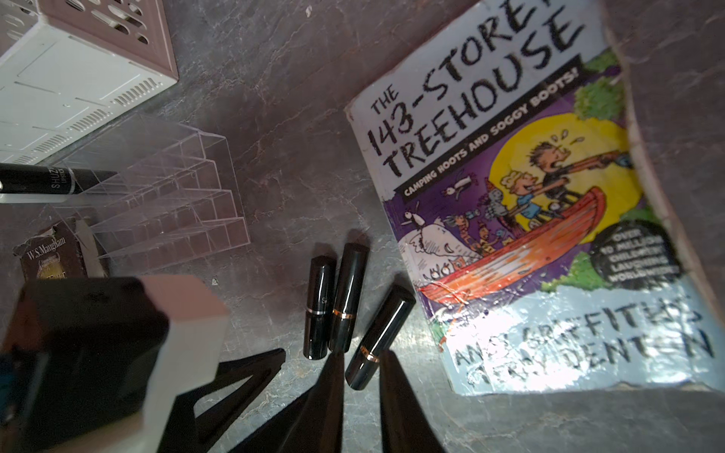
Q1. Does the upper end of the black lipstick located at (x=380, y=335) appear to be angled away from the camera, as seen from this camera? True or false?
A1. false

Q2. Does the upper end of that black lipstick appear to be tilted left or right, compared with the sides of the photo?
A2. right

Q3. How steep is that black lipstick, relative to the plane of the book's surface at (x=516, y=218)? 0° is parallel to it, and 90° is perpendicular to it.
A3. 10°

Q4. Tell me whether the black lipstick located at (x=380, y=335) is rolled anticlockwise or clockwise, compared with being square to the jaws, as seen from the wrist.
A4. clockwise

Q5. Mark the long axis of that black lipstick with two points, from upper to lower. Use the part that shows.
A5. (x=405, y=289) and (x=351, y=387)

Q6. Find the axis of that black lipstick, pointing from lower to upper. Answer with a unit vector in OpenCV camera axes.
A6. (0.45, -0.87, -0.21)

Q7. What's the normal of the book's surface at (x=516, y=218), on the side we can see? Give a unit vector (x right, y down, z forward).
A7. (-0.46, 0.17, -0.87)

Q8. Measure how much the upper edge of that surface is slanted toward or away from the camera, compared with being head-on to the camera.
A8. toward by 8°

